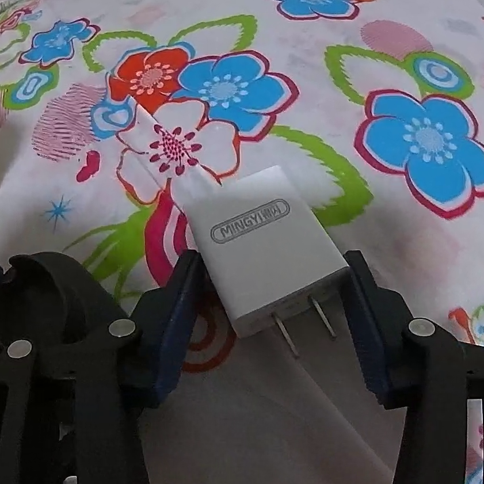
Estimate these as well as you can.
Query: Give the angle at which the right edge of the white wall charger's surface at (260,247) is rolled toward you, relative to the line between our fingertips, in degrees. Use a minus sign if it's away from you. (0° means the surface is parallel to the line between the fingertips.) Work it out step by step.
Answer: Normal (right, down, forward): x=-0.09, y=-0.46, z=-0.88
Line between the fingertips: x=1.00, y=0.01, z=-0.08
Result: 1
